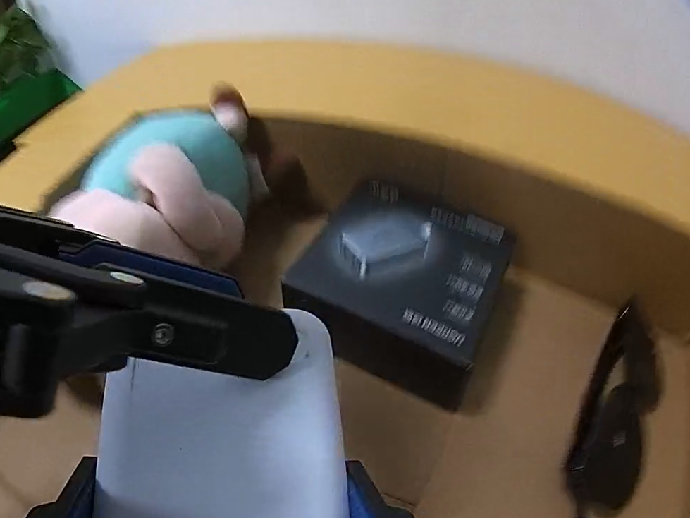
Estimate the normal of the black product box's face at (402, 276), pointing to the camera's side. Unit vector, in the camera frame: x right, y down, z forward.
(-0.01, -0.69, -0.73)
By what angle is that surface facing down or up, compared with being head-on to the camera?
up by 42°
